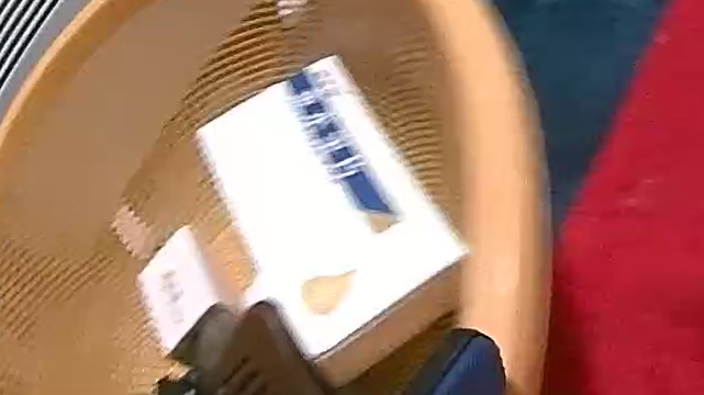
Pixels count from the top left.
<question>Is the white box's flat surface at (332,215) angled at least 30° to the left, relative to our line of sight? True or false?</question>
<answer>False</answer>
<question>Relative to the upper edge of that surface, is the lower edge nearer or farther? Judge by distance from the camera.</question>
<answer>Nearer</answer>
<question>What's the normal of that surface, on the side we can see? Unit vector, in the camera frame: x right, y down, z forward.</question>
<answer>[-0.22, -0.50, -0.84]</answer>
